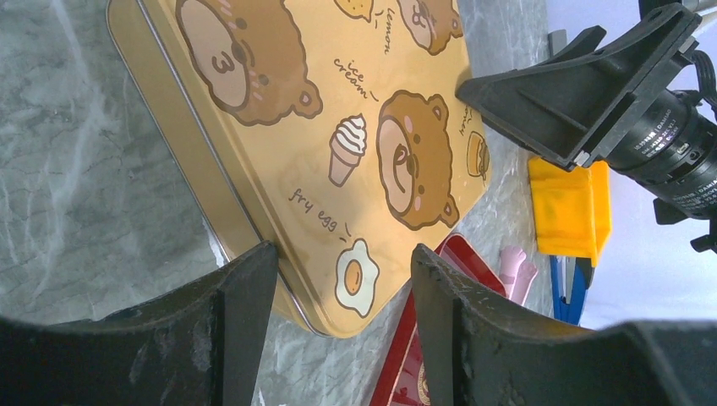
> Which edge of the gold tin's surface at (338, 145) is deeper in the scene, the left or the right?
Right
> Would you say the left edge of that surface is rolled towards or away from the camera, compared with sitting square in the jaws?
Towards
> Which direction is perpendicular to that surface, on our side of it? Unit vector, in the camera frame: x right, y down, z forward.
x=0.68, y=-0.03, z=-0.73
